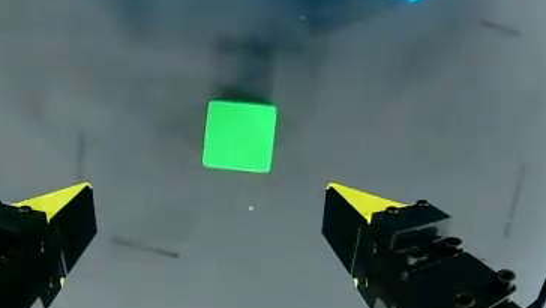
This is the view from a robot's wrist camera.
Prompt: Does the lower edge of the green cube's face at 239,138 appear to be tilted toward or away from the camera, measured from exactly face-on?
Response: Away.

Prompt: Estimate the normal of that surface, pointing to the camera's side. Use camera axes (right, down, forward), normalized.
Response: [0.07, 0.19, -0.98]

